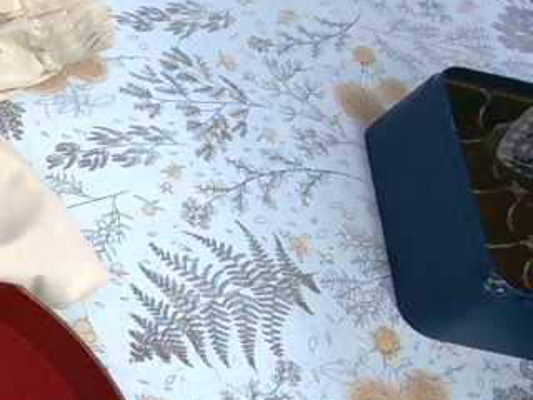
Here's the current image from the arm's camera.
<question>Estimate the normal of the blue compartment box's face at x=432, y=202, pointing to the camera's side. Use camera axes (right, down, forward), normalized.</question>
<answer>(-0.84, -0.22, -0.49)</answer>
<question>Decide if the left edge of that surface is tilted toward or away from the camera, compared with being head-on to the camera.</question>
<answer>Away.</answer>
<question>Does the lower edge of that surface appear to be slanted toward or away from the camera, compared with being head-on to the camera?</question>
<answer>Toward.</answer>
